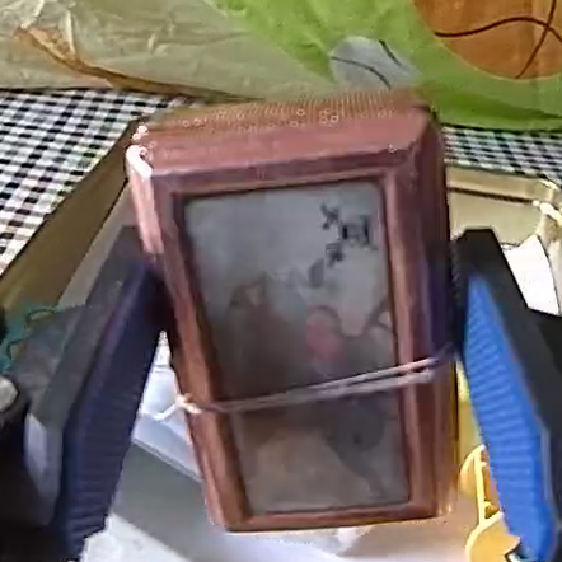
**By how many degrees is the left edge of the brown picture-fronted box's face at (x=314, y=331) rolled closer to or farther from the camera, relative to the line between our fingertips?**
0°

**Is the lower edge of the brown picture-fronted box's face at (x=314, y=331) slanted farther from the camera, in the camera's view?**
yes

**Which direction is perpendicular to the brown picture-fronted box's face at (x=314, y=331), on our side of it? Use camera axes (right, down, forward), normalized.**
[-0.02, 0.45, -0.89]

